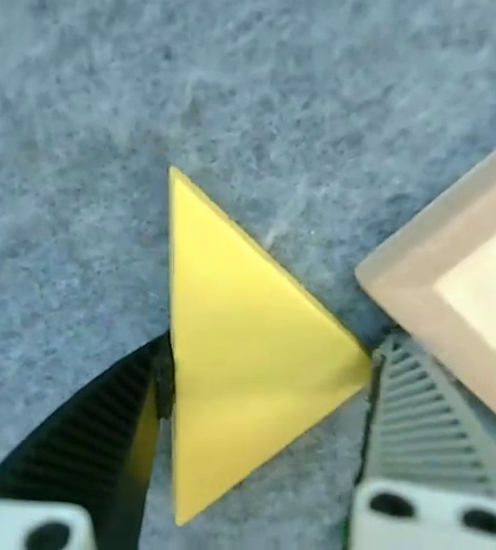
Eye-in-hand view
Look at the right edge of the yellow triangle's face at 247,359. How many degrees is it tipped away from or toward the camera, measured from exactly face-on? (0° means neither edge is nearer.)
away by 5°
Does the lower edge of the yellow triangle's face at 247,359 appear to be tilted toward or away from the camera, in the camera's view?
away
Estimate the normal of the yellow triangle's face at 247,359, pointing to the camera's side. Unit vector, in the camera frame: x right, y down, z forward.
x=0.07, y=0.46, z=-0.89
